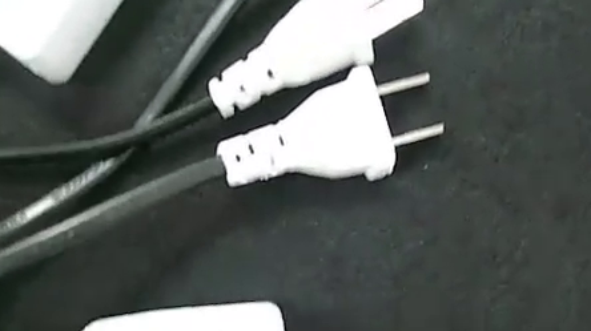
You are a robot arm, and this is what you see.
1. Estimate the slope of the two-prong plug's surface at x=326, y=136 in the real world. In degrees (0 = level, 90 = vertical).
9 degrees
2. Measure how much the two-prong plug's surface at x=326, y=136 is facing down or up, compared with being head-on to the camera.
down by 3 degrees
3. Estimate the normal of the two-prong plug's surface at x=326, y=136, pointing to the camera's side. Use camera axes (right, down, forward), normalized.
[-0.04, 0.10, -0.99]
